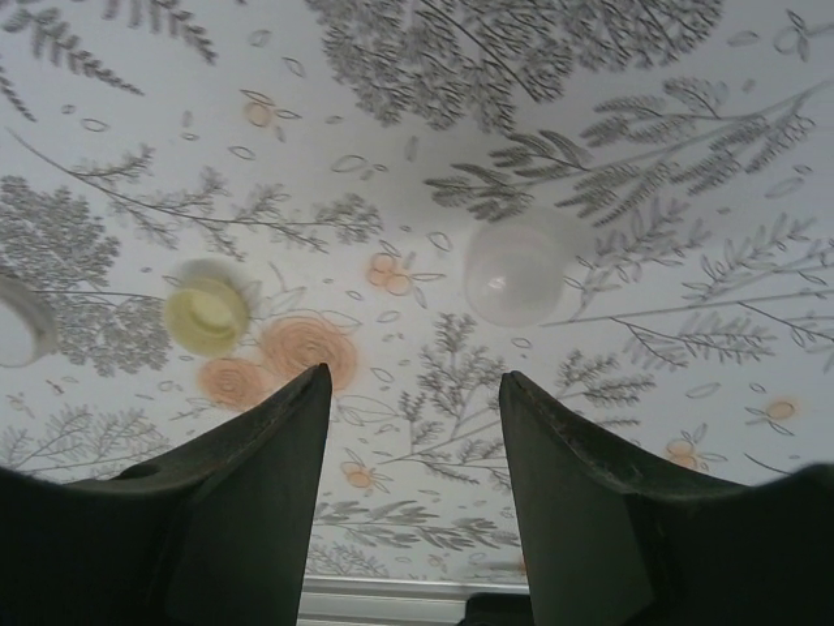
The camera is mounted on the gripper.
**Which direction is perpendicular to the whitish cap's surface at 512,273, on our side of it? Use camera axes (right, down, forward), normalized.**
x=-0.15, y=0.52, z=-0.84

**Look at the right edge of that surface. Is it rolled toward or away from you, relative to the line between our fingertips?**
toward

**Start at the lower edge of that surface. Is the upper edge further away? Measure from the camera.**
no

